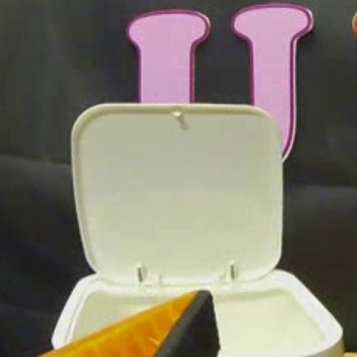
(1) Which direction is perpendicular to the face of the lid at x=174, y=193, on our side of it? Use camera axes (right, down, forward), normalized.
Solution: x=0.05, y=0.26, z=-0.96
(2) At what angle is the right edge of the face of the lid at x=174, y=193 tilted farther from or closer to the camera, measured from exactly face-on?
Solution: 2° farther
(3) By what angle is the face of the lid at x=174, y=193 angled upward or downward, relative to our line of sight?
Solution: 17° down
